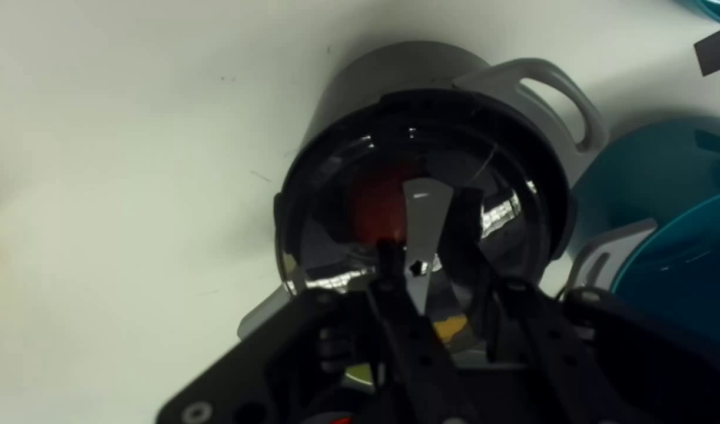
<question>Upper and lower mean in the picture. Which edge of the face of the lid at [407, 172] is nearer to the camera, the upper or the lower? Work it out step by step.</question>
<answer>Normal (right, down, forward): x=-0.05, y=0.49, z=-0.87
Result: The upper edge</answer>
